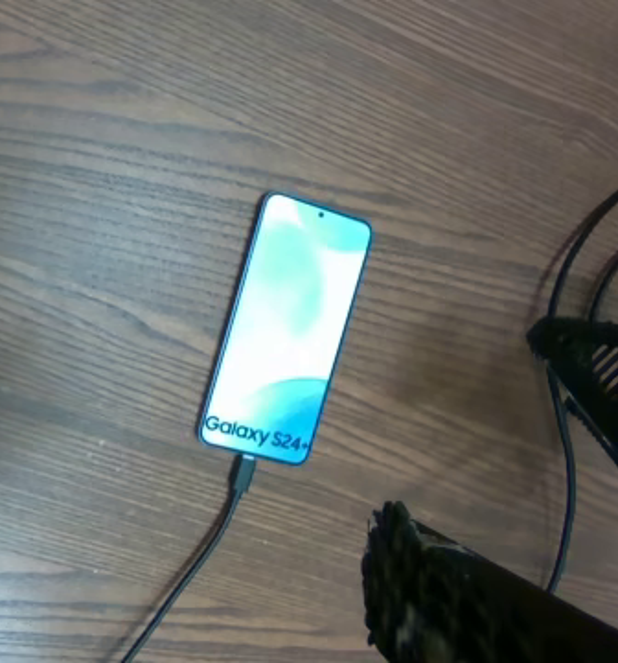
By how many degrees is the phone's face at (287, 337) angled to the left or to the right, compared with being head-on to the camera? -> to the right by 27°
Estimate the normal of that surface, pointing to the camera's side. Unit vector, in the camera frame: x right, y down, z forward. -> [0.48, 0.08, -0.87]
